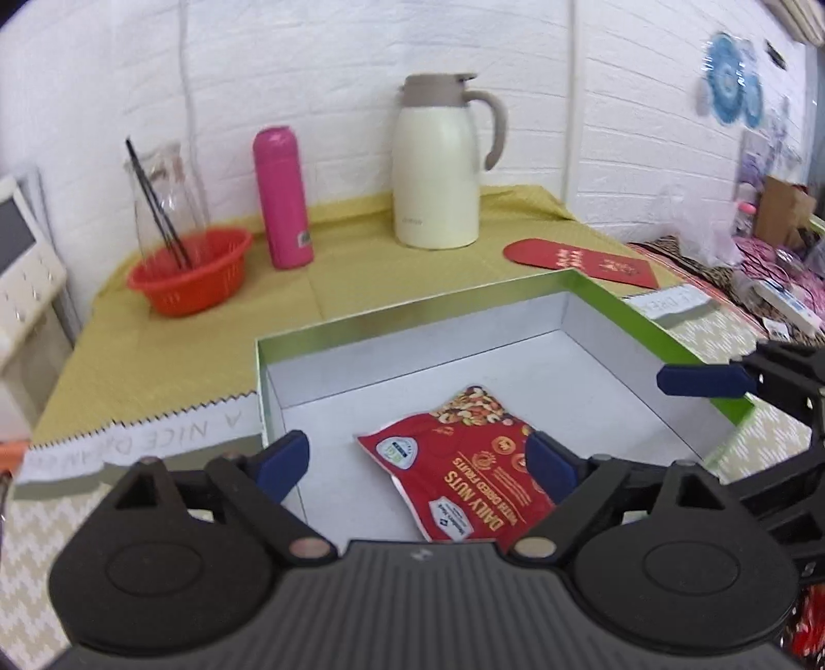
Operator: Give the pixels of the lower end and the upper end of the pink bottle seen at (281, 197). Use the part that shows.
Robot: (291, 267) and (274, 127)
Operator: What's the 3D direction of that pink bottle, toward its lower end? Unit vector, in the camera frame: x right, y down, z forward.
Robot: [0.03, 0.86, 0.52]
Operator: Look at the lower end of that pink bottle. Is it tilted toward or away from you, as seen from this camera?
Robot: Away
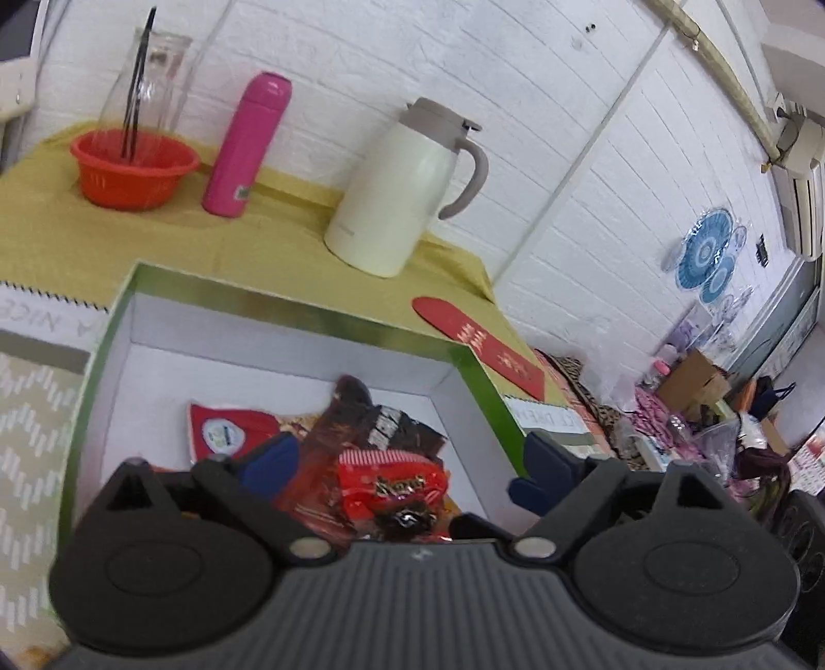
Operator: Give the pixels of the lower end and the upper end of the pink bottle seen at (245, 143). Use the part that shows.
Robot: (222, 216) and (275, 73)
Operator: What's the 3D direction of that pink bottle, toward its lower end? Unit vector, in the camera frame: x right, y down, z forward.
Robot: [-0.43, 0.80, 0.43]
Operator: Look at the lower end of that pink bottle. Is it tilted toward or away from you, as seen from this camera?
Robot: Away
